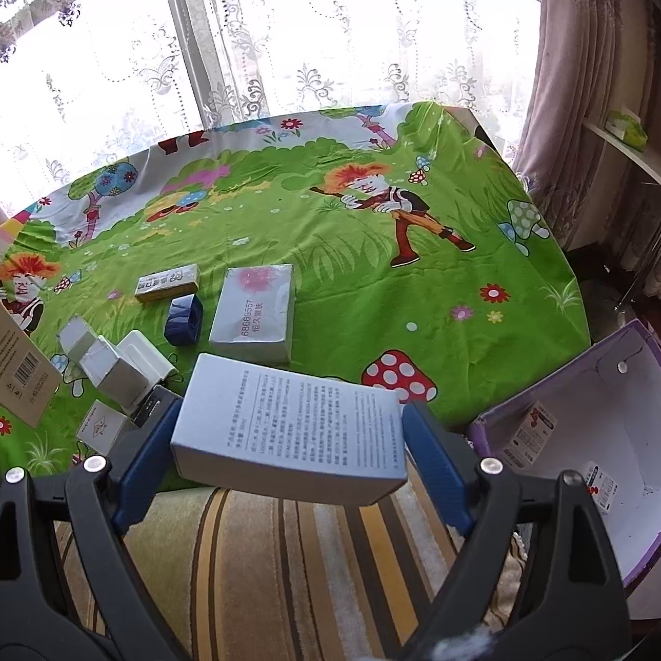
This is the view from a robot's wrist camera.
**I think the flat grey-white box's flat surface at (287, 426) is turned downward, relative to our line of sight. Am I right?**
No.

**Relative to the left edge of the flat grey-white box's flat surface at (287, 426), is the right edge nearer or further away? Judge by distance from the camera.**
Further away.

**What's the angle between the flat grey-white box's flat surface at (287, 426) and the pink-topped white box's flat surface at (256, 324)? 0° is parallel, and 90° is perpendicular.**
23 degrees.

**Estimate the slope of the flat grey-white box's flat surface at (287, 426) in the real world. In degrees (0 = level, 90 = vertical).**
22 degrees.

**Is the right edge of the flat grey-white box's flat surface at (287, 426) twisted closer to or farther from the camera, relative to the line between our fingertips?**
Farther.

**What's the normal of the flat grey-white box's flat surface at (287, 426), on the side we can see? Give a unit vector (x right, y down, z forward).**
(0.27, -0.72, -0.64)

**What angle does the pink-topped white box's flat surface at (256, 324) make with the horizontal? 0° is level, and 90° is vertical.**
2 degrees.

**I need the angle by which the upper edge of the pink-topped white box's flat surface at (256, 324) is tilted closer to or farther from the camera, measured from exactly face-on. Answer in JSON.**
{"direction": "farther", "degrees": 36}

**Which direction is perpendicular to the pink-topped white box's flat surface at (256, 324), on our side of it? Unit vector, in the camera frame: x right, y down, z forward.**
(-0.04, -0.55, -0.83)

